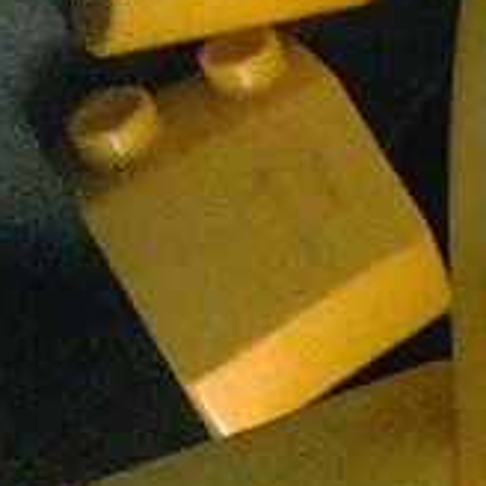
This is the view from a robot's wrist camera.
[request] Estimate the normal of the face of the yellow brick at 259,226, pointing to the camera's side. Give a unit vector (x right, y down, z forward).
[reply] (0.01, -0.08, -1.00)
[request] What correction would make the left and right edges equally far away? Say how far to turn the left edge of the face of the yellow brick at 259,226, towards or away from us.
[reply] turn it away from us by 1°
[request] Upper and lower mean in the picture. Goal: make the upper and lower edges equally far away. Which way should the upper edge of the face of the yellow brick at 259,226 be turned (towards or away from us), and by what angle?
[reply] turn it towards us by 6°
